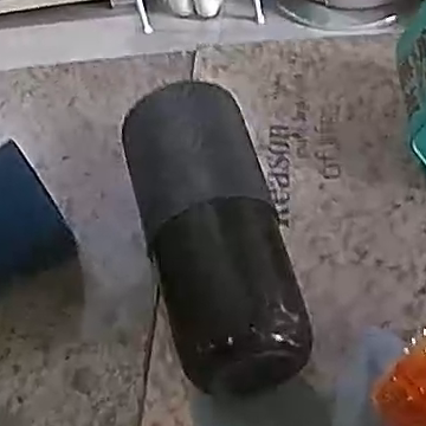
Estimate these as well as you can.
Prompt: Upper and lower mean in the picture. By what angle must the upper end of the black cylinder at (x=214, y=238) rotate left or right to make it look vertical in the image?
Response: Turn it 15° right.

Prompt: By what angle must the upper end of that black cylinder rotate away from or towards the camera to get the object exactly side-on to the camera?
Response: Turn it 32° towards the camera.

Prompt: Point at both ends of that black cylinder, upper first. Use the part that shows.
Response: (x=172, y=84) and (x=255, y=393)

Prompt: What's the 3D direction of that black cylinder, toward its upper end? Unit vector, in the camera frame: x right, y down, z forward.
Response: x=-0.23, y=-0.82, z=0.53

